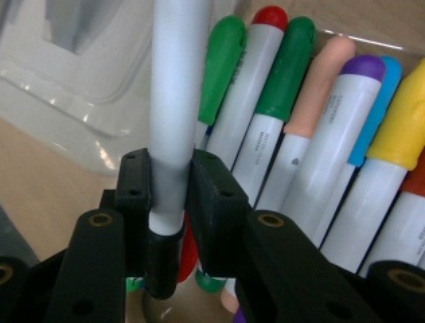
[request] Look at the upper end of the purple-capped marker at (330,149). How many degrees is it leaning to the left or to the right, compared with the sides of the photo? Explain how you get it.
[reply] Ends: upper (372,56); lower (293,231)
Result: right by 24 deg
